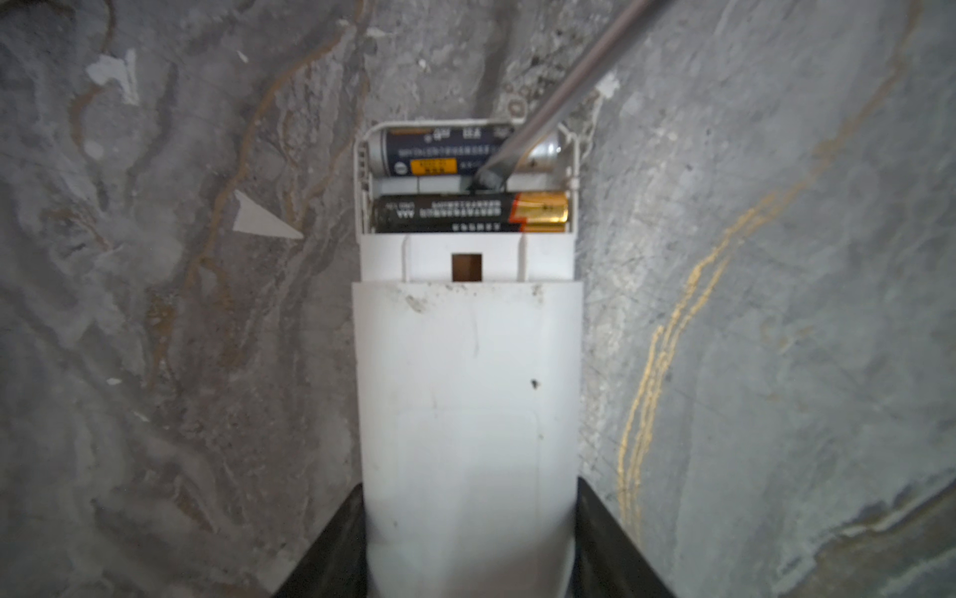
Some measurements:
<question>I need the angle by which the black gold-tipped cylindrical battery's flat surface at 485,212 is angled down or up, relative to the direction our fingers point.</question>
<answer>up by 23 degrees</answer>
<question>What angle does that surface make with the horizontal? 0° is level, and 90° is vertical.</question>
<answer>4 degrees</answer>
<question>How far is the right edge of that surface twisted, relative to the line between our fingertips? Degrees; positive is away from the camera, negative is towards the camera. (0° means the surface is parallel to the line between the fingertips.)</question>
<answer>-2</answer>
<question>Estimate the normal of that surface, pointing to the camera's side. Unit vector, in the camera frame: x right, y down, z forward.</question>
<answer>(0.01, 0.04, -1.00)</answer>
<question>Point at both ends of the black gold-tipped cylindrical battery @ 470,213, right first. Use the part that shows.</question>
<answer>568,211 and 372,216</answer>
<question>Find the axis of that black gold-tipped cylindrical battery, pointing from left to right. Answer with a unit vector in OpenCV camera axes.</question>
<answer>(1.00, -0.02, 0.00)</answer>
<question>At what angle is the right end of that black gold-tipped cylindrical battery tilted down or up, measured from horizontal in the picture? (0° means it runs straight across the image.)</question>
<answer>up by 2 degrees</answer>
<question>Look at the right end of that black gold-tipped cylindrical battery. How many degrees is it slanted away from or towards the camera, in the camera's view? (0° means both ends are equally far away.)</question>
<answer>towards by 1 degree</answer>
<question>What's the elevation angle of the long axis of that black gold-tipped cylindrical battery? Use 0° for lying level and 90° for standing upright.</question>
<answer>1 degree</answer>
